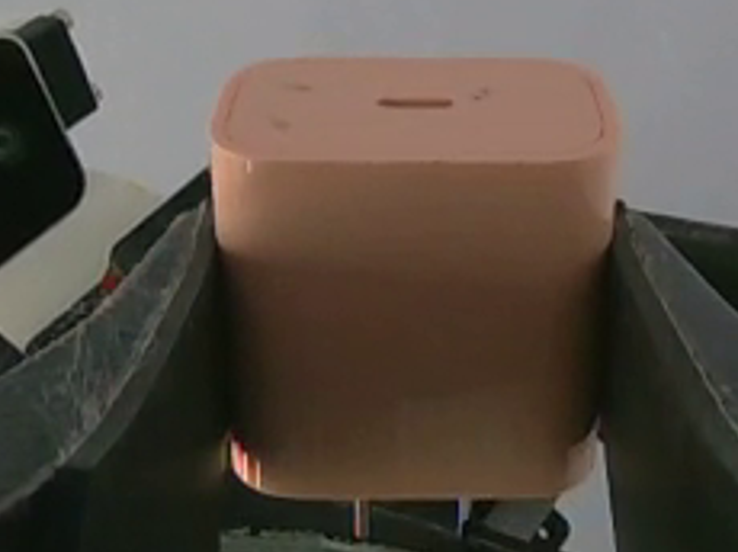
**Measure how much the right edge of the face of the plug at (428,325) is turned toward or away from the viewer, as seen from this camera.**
1° toward

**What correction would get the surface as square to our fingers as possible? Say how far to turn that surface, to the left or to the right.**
turn it 1° right

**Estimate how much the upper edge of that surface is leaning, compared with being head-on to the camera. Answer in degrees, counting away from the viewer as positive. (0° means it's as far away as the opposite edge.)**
-30

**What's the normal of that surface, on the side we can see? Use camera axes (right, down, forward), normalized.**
x=-0.06, y=0.47, z=-0.88

